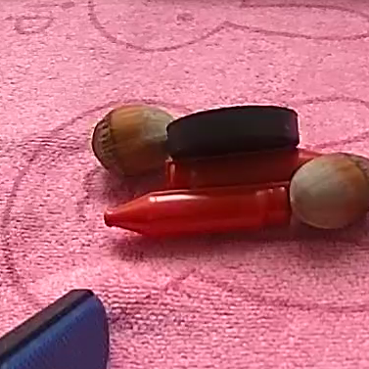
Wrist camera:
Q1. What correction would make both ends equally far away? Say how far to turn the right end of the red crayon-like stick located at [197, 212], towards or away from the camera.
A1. turn it away from the camera by 3 degrees

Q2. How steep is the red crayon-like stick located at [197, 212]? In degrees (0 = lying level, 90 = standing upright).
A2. 1 degree

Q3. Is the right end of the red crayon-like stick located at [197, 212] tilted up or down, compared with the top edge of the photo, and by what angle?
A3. up by 4 degrees

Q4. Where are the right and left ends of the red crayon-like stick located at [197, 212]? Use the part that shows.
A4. [289, 205] and [104, 218]

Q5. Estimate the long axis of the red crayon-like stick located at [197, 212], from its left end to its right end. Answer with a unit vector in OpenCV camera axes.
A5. [1.00, -0.08, -0.06]

